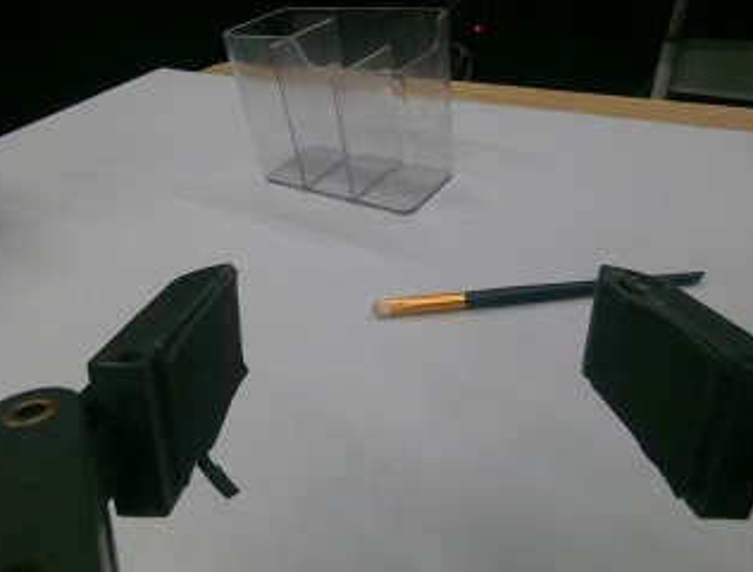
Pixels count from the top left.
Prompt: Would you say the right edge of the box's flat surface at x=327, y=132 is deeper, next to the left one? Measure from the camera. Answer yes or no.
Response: No.

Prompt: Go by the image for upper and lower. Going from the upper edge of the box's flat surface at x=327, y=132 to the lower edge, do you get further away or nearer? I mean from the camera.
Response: Further away.

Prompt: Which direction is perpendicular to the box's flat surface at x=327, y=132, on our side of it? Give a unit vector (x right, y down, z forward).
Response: x=-0.57, y=0.59, z=-0.57

